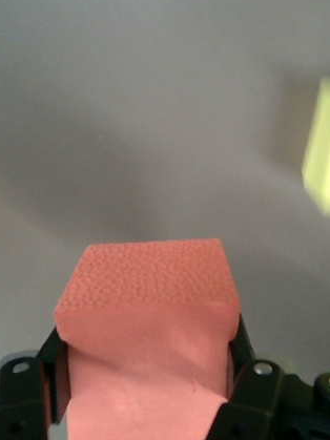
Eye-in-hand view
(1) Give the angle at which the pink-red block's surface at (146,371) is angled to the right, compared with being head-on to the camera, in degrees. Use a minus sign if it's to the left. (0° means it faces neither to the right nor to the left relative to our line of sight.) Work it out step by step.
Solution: Normal (right, down, forward): (-0.01, 0.26, -0.97)
Result: -3
